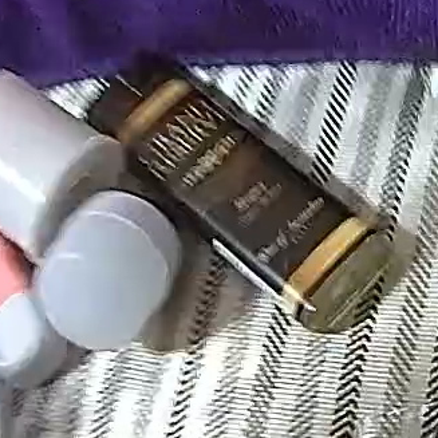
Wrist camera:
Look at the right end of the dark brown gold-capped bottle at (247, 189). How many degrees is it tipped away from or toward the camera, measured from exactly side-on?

36 degrees toward the camera

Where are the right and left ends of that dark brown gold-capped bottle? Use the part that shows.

(378, 305) and (120, 70)

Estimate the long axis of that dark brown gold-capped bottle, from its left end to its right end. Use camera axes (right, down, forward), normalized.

[0.60, 0.56, -0.57]

